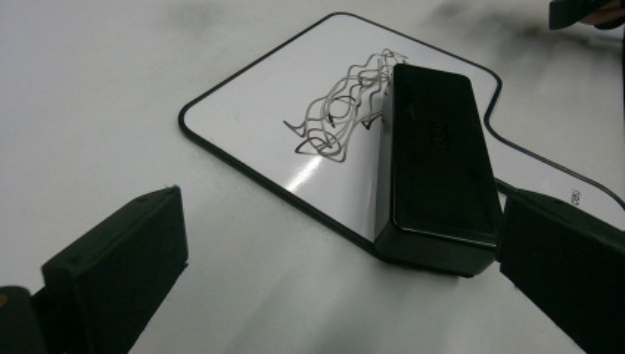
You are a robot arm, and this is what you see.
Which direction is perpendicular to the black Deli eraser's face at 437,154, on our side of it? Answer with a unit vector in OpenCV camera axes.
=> [0.11, -0.62, -0.77]
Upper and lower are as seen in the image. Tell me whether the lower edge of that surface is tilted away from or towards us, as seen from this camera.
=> towards
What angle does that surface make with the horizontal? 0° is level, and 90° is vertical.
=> 1°
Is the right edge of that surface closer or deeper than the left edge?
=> deeper
